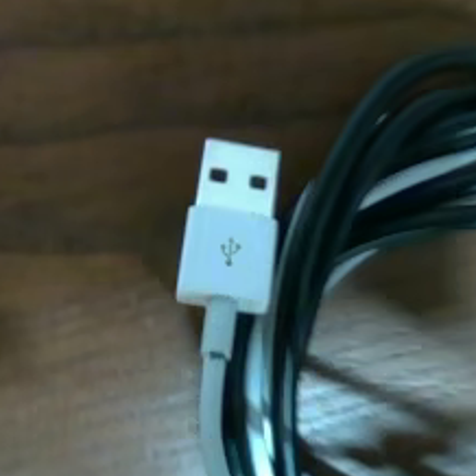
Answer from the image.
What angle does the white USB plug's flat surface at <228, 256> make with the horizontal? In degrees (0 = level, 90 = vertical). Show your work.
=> Normal (right, down, forward): [0.07, -0.24, -0.97]
Up: [0.02, 0.10, -1.00]
Result: 20 deg.
